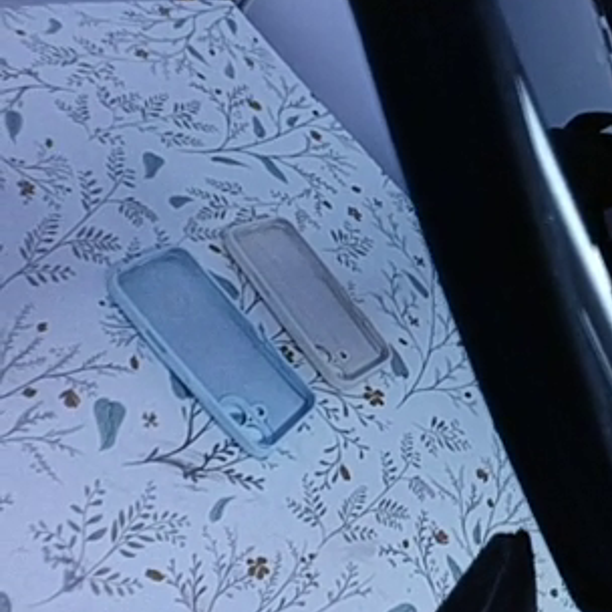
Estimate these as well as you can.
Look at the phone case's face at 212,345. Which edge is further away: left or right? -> Right.
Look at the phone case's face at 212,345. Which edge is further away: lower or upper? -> Upper.
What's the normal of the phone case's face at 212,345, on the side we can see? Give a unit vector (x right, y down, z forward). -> (0.49, -0.57, -0.65)
